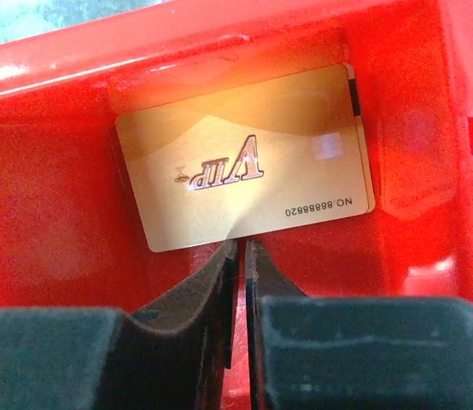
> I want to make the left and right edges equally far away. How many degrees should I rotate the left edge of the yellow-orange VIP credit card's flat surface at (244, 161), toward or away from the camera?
Turn it 6 degrees toward the camera.
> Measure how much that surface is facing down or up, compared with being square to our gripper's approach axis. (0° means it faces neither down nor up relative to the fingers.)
36 degrees up.
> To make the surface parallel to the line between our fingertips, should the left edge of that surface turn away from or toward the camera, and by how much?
Turn it 3 degrees toward the camera.
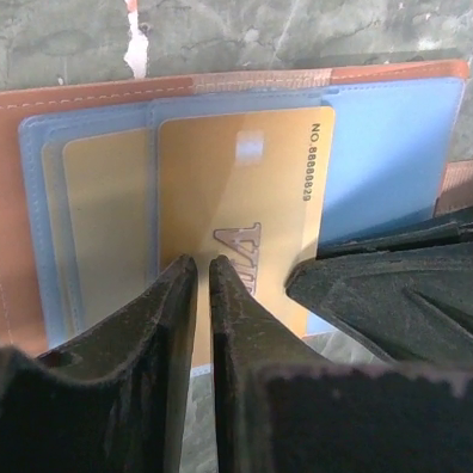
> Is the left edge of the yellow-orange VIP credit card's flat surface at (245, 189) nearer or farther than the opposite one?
Nearer.
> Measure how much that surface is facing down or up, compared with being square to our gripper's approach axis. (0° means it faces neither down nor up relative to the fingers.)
27 degrees up.
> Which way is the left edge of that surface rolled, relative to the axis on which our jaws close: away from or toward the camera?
Toward.
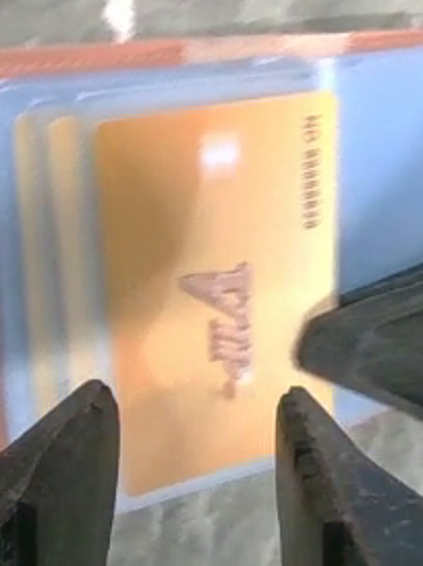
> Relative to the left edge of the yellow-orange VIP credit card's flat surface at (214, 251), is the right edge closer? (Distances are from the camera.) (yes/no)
No.
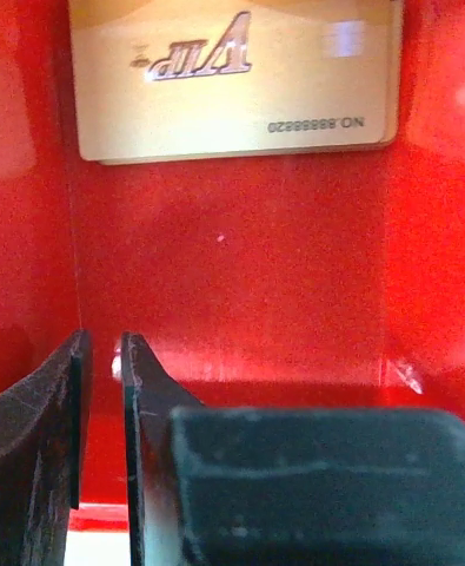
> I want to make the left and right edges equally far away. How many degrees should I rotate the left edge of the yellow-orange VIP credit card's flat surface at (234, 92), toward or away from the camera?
Turn it 1 degree toward the camera.
